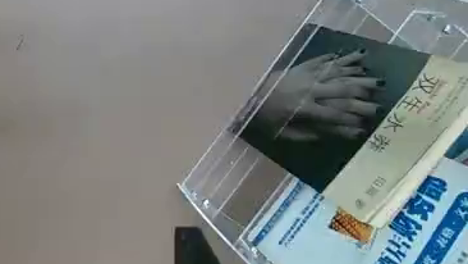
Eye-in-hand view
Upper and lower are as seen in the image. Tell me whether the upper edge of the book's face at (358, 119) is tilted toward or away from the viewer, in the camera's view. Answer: Away from the viewer.
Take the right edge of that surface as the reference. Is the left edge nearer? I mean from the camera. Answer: No.
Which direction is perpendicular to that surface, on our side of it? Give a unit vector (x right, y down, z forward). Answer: (-0.61, -0.46, -0.64)
